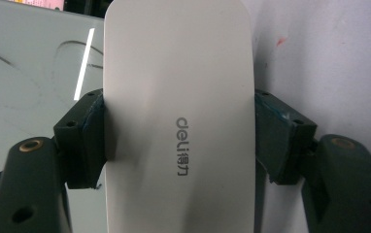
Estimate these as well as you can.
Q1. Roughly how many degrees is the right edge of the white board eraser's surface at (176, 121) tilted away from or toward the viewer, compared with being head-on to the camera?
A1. 2° away from the viewer

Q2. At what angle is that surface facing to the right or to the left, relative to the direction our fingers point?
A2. 1° to the left

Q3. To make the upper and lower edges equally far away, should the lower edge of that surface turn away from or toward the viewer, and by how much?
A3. turn it 2° toward the viewer

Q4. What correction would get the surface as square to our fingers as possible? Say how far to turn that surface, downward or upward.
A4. turn it 16° downward

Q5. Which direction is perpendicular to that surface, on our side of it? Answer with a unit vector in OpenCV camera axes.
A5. [0.08, 0.02, -1.00]

